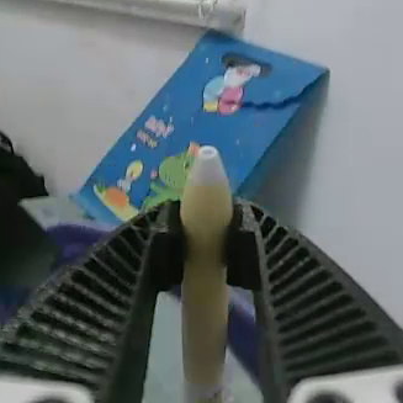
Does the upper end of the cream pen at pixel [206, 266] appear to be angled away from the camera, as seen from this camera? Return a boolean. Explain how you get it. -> Ends: upper [208, 147]; lower [203, 402]
Axis, lower to upper (right, down, forward): [0.01, -0.92, -0.39]
Result: False
